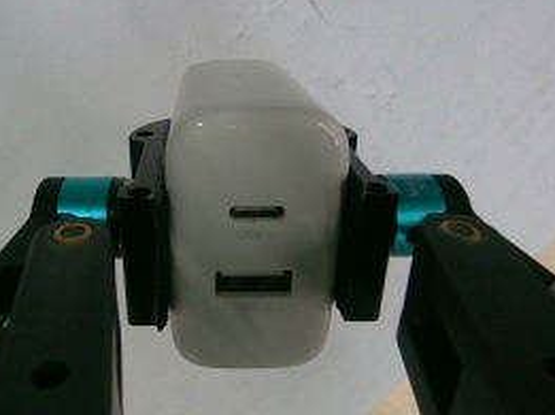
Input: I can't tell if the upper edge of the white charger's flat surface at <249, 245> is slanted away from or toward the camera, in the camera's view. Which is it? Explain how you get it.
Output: Normal (right, down, forward): (0.20, 0.37, -0.91)
Result: toward the camera
